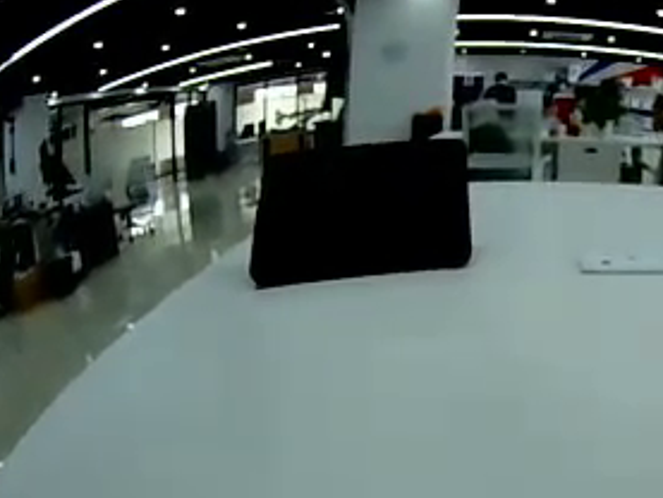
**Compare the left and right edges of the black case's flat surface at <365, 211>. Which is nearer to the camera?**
right

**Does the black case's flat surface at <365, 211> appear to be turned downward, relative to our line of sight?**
nope

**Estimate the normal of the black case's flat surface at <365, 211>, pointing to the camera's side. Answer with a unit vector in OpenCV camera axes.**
(-0.25, -0.37, -0.90)

